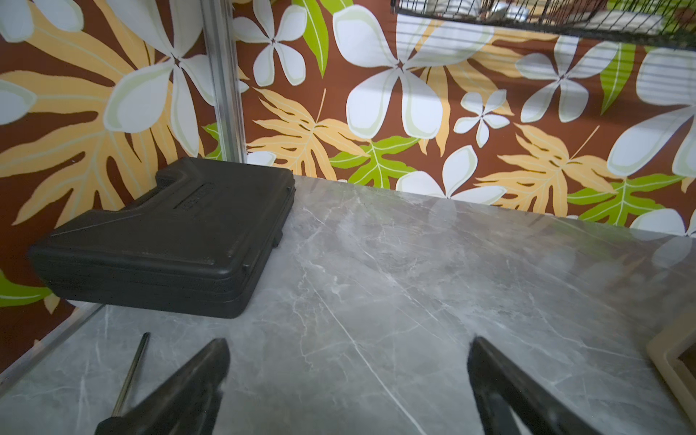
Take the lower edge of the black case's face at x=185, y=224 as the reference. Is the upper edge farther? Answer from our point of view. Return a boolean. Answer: True
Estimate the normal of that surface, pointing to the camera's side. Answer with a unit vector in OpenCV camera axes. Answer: x=0.11, y=-0.84, z=-0.53
